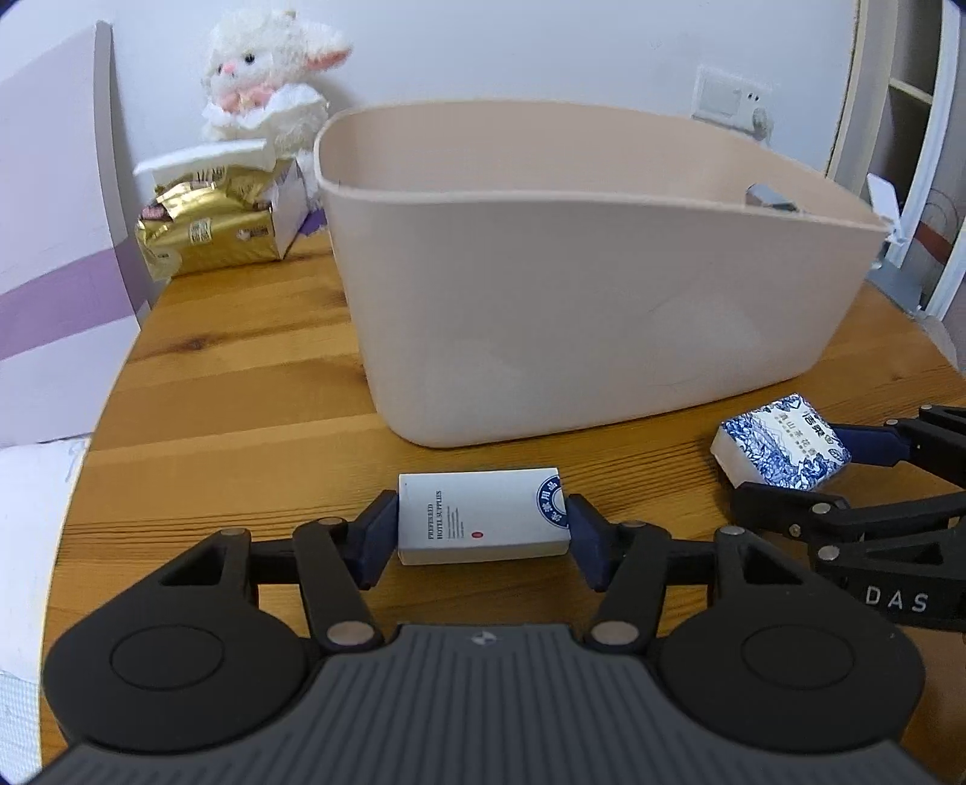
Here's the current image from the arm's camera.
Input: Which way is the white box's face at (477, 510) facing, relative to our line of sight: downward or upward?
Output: Up
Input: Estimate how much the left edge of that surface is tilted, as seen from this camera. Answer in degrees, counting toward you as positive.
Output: 1
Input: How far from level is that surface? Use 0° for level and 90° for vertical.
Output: 7°
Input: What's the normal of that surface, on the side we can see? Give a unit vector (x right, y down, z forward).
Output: (0.02, -0.61, -0.79)
